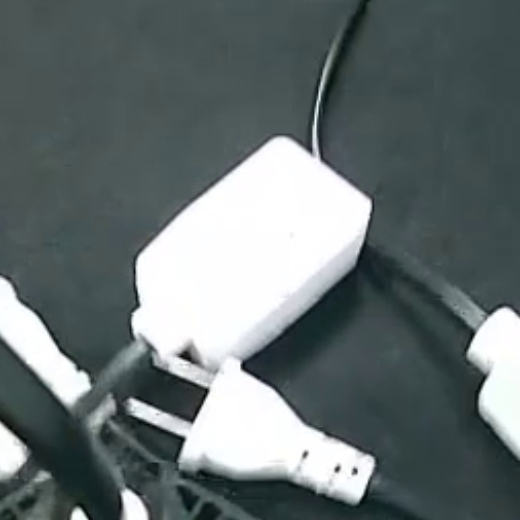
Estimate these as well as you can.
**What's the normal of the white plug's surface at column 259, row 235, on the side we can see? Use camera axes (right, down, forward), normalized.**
x=0.01, y=-0.52, z=-0.86

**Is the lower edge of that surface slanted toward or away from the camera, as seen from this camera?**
toward

